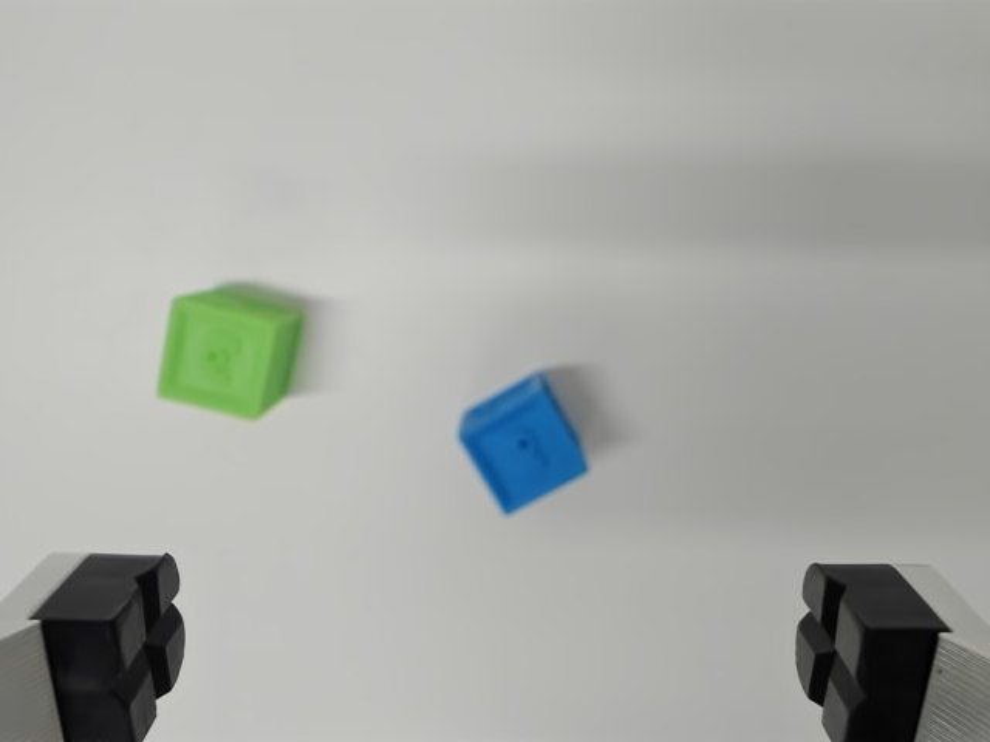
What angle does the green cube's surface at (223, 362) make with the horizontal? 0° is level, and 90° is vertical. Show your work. Normal (right, down, forward): (-0.03, 0.19, -0.98)
Up: (-0.04, 0.18, -0.98)
Result: 1°
